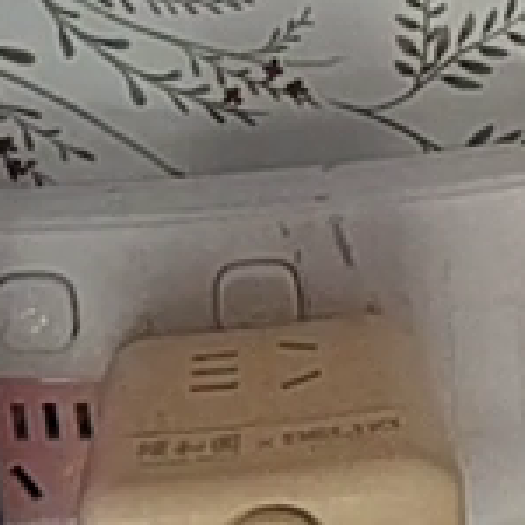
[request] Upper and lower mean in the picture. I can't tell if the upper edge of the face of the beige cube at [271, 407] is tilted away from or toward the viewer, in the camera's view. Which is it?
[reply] Away from the viewer
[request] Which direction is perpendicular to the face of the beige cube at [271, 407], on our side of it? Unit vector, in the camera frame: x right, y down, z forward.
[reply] (-0.11, -0.92, -0.37)
